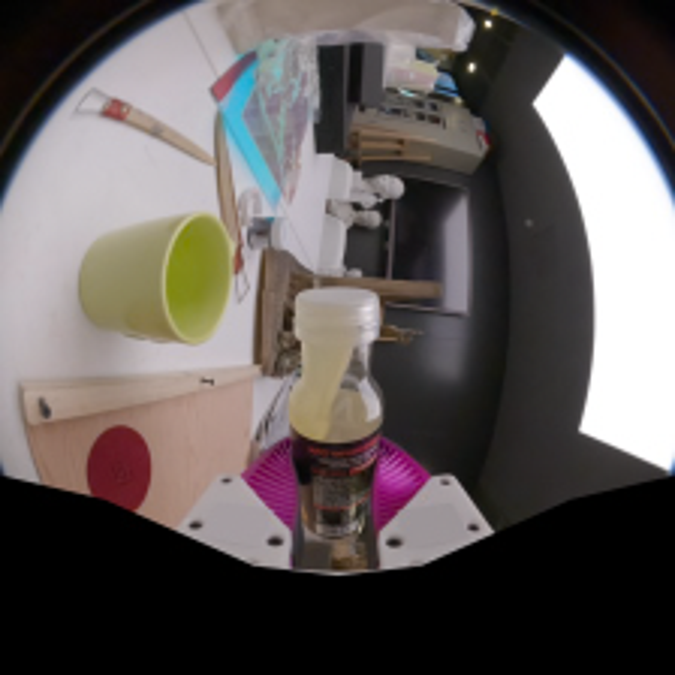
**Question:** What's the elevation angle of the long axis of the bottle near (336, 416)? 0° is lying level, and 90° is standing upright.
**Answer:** 6°.

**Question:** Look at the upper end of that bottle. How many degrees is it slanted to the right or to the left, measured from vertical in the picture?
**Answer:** Left by 1°.

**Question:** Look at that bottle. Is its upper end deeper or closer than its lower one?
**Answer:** Closer.

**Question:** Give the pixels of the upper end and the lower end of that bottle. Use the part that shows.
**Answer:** (335, 287) and (338, 540)

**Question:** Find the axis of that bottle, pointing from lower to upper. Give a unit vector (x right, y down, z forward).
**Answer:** (-0.01, -0.97, -0.23)

